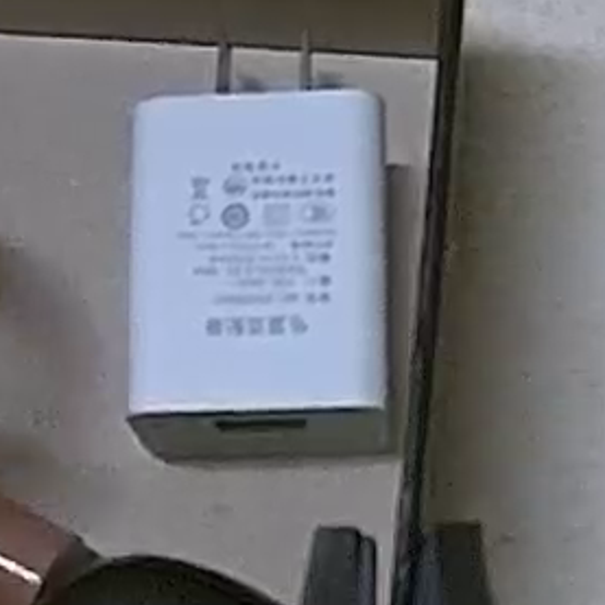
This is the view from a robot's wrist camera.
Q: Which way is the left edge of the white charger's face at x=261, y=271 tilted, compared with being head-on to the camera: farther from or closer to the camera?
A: Farther from the camera
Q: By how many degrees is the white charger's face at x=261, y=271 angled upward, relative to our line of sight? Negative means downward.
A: 20
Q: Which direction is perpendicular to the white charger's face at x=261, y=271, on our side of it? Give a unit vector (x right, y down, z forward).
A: x=-0.13, y=-0.33, z=-0.94
